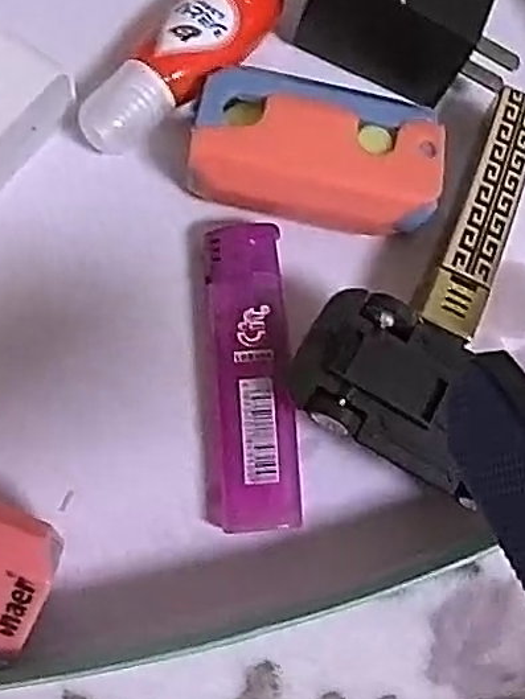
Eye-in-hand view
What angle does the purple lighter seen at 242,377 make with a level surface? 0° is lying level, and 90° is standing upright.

1 degree

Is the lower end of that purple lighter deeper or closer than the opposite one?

Closer

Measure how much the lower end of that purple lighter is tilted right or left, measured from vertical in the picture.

3 degrees right

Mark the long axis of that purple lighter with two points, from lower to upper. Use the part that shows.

249,534 and 232,219

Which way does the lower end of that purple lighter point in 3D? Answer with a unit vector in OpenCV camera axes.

x=0.07, y=0.97, z=-0.21

